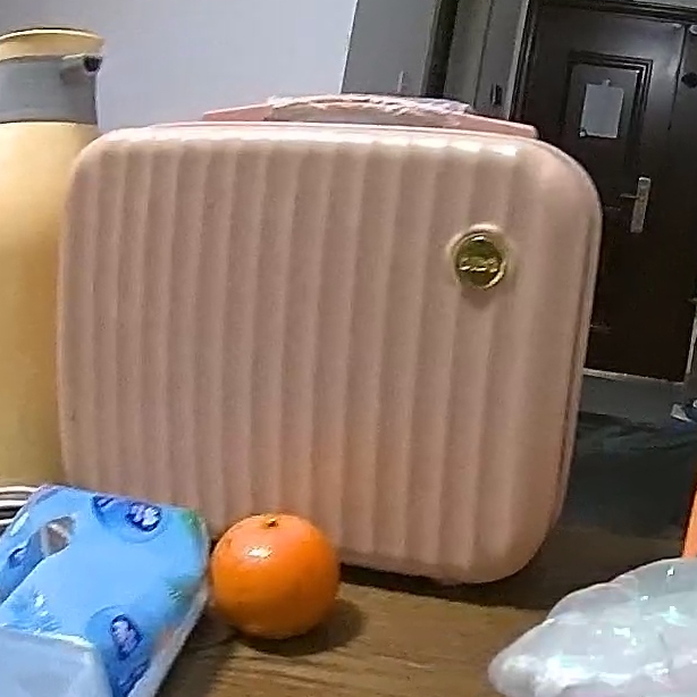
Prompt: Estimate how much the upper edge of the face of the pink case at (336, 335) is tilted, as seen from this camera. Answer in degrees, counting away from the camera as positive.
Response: -9

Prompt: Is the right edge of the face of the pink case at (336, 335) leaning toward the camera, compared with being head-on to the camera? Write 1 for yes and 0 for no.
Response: 1

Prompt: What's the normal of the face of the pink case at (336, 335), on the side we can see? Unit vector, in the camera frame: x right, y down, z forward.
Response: x=-0.34, y=0.16, z=-0.93

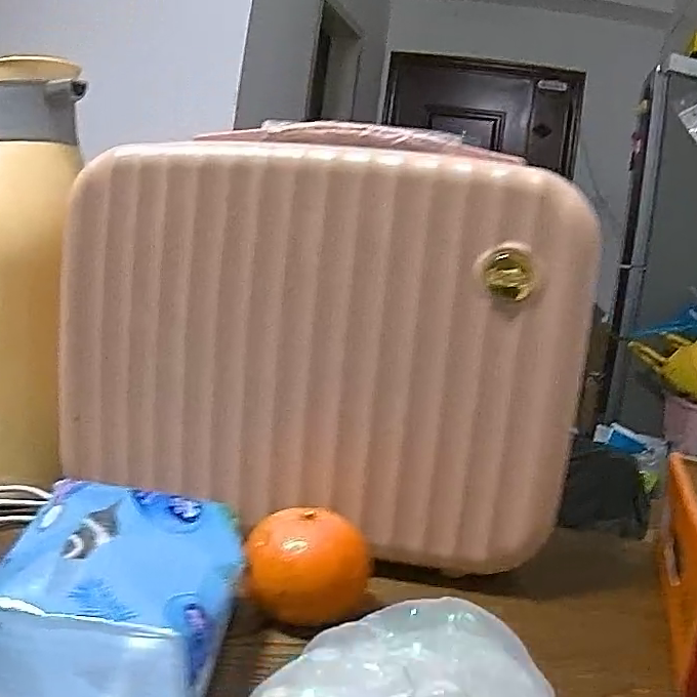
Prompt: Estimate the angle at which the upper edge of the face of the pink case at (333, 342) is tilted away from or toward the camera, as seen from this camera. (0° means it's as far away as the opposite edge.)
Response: 7 degrees toward

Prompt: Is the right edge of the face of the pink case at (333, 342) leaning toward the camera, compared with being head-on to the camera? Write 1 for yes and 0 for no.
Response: 1

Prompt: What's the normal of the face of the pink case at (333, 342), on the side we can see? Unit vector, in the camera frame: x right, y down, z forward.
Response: x=-0.18, y=0.13, z=-0.97

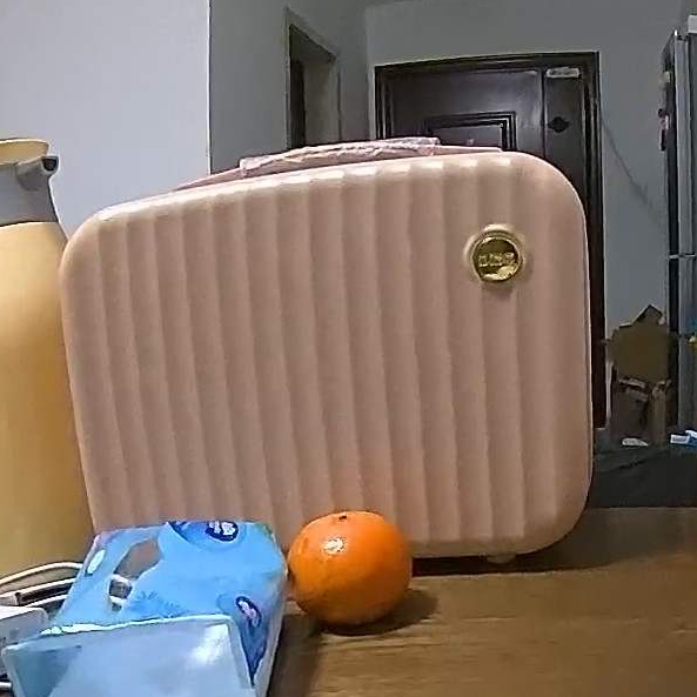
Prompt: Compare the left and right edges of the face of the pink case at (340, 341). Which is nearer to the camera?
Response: right

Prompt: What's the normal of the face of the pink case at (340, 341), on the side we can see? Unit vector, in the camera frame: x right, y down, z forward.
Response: x=-0.20, y=0.09, z=-0.98

